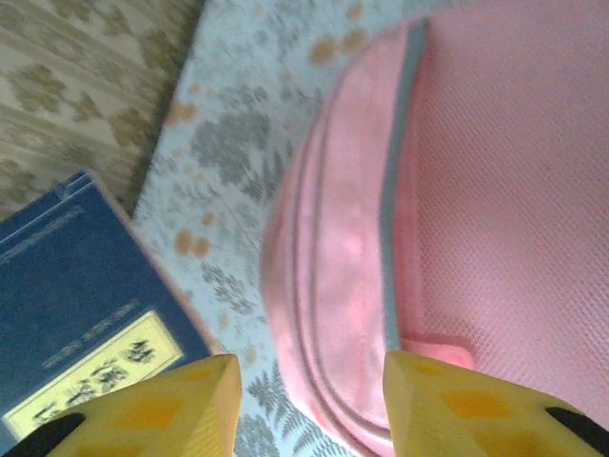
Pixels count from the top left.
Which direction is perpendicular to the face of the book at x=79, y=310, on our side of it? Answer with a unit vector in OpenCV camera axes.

x=0.10, y=-0.09, z=-0.99

